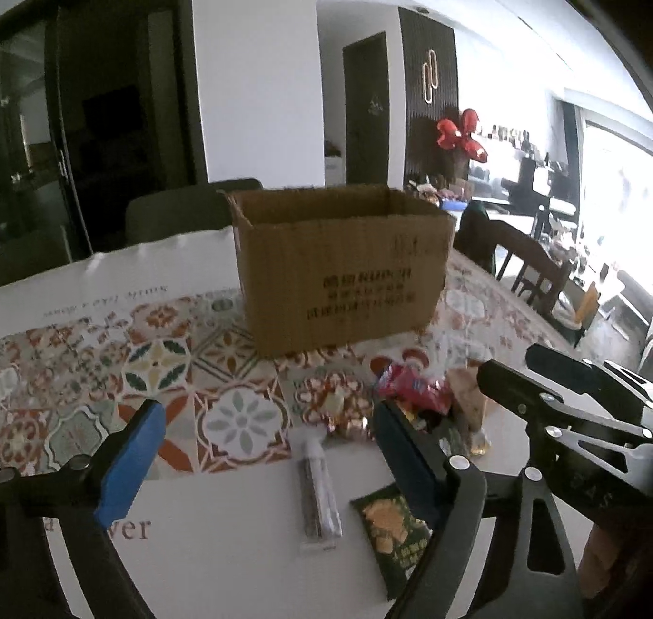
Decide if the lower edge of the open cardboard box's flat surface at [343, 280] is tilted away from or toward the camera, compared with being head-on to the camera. away from the camera
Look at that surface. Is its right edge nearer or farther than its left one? farther
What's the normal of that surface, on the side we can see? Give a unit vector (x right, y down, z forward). (0.34, 0.58, -0.74)
